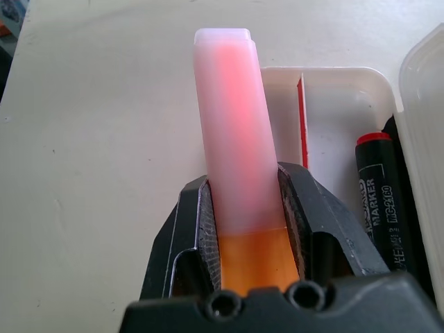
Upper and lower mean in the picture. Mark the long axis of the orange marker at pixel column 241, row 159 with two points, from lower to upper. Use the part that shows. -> column 261, row 292 and column 220, row 25
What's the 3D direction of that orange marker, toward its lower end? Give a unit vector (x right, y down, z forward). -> x=0.14, y=0.98, z=-0.17
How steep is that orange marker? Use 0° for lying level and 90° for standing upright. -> 14°.
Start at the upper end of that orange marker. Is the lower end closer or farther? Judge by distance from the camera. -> Closer.
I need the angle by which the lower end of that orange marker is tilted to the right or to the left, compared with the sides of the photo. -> 9° right.
